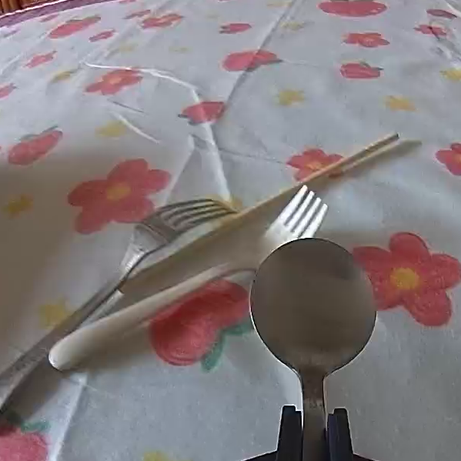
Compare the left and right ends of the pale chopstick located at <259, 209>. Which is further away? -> Right.
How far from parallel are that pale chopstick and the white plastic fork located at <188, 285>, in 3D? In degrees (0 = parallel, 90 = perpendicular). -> 3°.
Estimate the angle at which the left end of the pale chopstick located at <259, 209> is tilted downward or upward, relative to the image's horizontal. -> Down by 29°.
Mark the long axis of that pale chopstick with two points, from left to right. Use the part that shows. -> <123, 289> and <399, 136>
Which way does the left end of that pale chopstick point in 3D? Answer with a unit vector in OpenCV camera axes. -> [-0.83, 0.47, -0.30]
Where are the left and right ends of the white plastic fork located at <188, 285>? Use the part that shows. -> <51, 364> and <330, 211>
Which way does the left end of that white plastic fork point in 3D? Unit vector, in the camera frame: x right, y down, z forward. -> [-0.86, 0.43, -0.28]
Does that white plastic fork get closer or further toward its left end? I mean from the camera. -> Closer.
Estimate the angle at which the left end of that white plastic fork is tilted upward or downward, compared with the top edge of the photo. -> Down by 29°.
